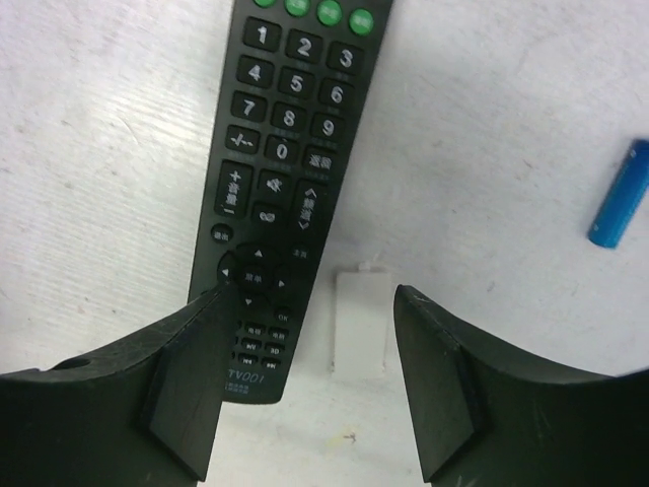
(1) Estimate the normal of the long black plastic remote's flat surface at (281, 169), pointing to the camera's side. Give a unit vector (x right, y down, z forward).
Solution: [-0.04, 0.38, -0.92]
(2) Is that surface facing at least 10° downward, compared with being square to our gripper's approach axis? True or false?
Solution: false
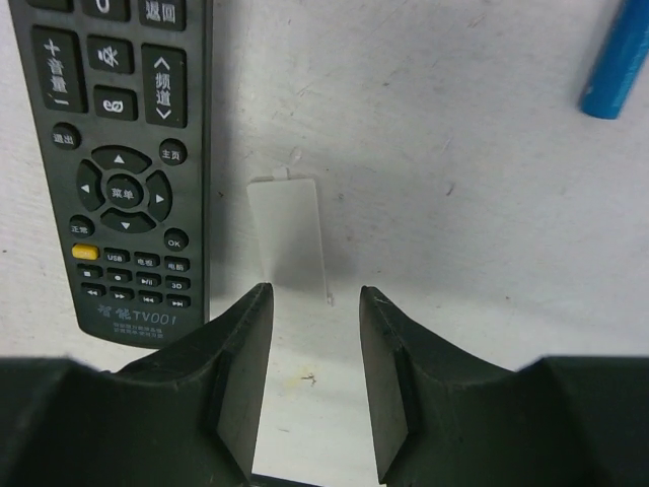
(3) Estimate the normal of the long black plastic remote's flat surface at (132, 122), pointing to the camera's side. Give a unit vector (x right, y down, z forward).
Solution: [-0.04, 0.52, -0.86]
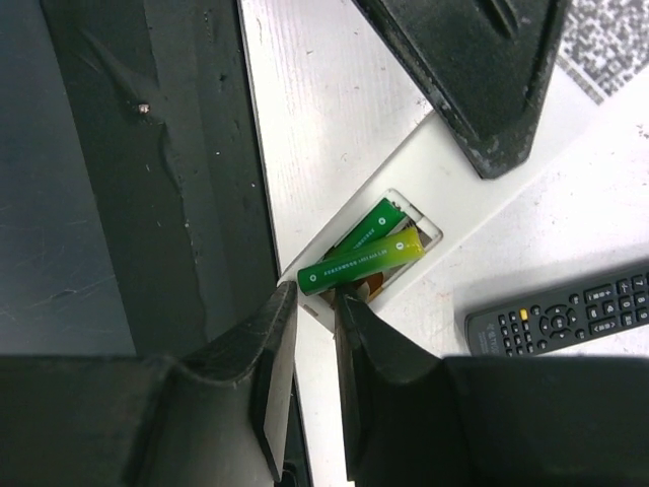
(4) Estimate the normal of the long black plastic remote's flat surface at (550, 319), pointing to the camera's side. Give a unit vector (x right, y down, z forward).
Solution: [-0.01, 0.24, -0.97]
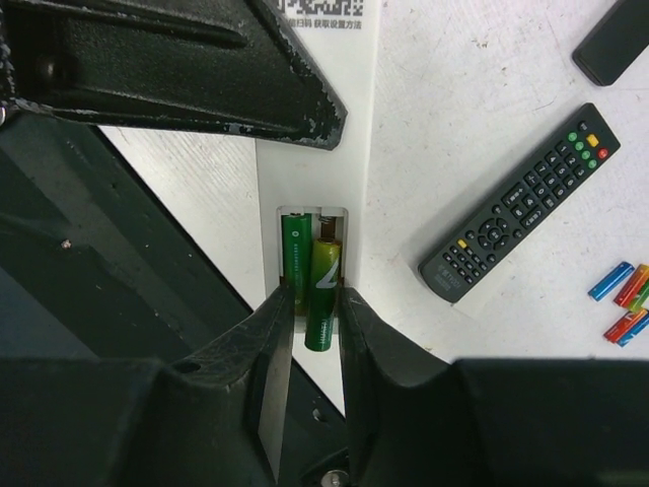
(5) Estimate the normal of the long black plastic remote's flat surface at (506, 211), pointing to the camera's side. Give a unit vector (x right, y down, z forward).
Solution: [0.12, 0.29, -0.95]
